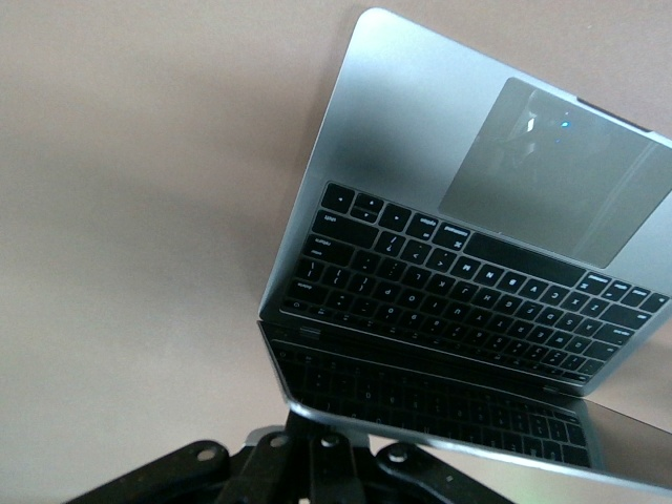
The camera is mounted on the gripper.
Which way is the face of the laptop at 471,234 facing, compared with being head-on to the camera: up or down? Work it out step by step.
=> Normal (right, down, forward): (0.04, 0.52, -0.85)
Result: Down
